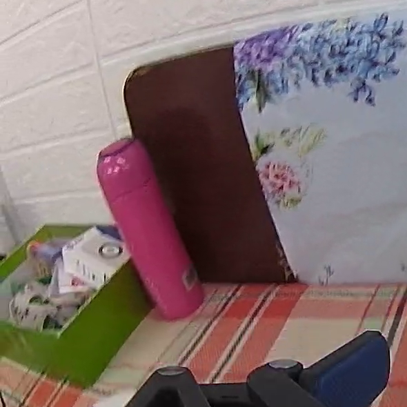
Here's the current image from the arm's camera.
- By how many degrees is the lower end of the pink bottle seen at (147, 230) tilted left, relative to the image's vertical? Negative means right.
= -23
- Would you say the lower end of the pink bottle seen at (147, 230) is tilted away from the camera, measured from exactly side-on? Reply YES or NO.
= YES
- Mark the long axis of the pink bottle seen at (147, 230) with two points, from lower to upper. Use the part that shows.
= (187, 316) and (114, 142)
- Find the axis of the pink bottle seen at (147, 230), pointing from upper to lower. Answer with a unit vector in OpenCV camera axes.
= (0.34, 0.87, 0.37)
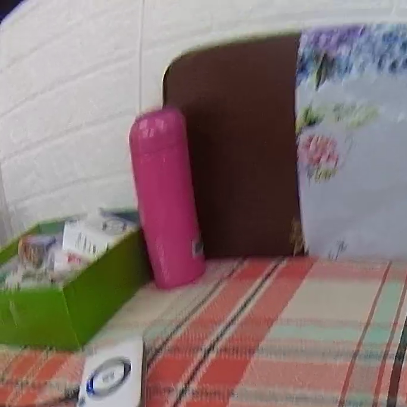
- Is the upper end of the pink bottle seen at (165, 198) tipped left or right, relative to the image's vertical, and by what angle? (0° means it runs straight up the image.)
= 8° left
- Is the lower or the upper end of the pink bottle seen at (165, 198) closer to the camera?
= upper
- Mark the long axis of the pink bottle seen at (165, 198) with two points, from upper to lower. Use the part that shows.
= (157, 109) and (182, 286)
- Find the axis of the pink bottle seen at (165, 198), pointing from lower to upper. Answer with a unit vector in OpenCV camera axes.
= (-0.17, -0.95, -0.27)
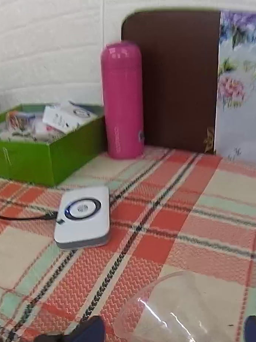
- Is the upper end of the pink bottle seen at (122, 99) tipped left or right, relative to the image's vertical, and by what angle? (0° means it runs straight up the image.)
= 3° left
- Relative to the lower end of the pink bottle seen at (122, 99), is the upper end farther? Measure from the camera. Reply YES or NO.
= NO
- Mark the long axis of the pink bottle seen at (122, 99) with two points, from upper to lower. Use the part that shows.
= (120, 41) and (126, 158)
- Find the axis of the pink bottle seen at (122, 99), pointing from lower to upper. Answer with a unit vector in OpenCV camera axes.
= (-0.07, -0.88, -0.47)
